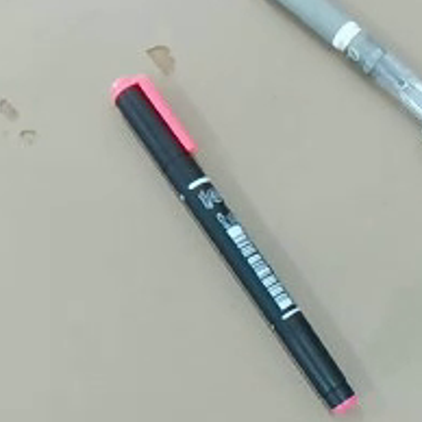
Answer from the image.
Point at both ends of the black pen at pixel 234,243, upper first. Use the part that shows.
120,78 and 346,410
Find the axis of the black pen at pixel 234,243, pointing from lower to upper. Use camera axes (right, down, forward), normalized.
[-0.54, -0.78, 0.31]
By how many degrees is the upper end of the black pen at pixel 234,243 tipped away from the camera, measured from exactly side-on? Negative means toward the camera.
16
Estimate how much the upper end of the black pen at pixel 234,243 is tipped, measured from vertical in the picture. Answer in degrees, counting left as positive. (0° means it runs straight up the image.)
34
